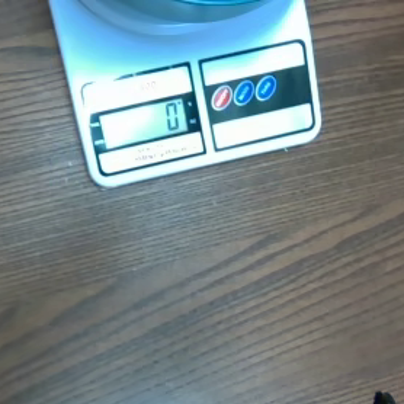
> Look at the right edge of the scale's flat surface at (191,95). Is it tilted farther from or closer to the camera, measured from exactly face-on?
Farther
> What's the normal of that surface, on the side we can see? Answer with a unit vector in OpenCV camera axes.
x=0.22, y=0.07, z=-0.97
